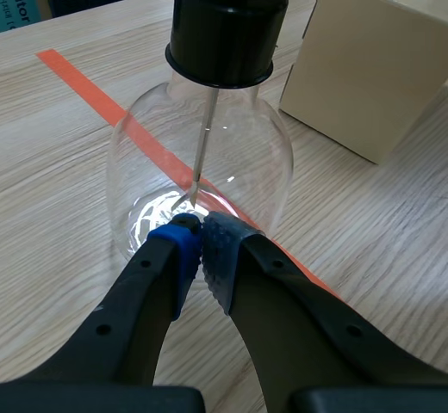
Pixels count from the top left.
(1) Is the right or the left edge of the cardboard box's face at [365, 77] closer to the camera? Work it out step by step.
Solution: Normal (right, down, forward): (-0.61, 0.52, -0.59)
Result: Right.
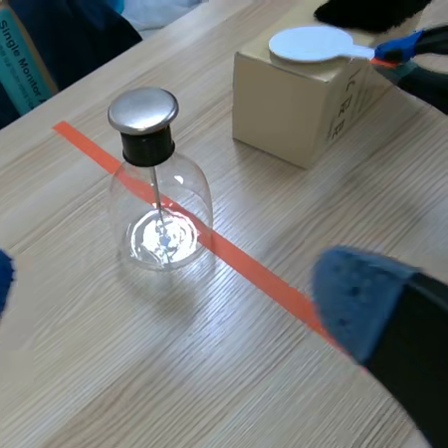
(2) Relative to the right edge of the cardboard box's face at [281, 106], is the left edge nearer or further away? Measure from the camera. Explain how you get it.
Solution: Normal (right, down, forward): (-0.60, 0.62, -0.51)
Result: Further away.
